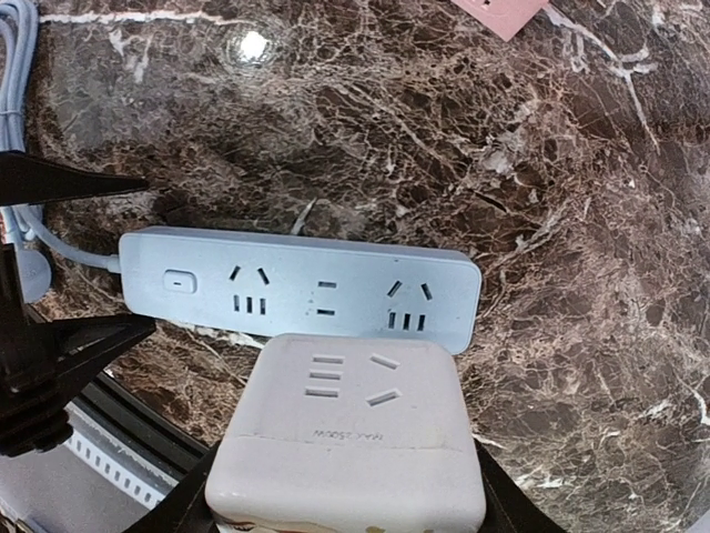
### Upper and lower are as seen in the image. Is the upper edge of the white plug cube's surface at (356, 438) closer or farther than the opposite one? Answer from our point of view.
farther

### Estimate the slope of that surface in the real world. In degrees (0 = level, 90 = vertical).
80°

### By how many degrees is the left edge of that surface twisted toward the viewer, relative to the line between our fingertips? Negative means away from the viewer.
4

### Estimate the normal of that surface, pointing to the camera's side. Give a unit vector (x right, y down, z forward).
(0.07, -0.90, -0.42)

